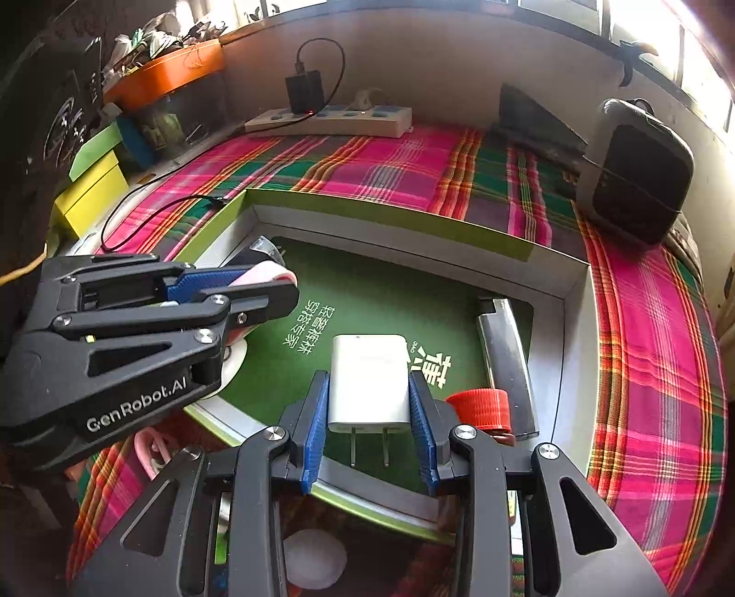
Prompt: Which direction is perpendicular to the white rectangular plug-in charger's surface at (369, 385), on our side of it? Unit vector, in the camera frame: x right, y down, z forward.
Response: (0.00, -0.56, -0.83)

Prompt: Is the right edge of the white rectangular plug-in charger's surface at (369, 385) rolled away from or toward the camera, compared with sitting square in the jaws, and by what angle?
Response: Toward the camera by 1 deg.

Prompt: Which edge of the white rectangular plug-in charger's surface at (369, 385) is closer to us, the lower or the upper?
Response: The lower edge.

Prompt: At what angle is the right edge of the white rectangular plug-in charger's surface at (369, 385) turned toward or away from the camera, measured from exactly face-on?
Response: 0 deg.

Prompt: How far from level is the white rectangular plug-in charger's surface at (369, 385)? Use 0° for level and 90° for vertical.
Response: 5 deg.

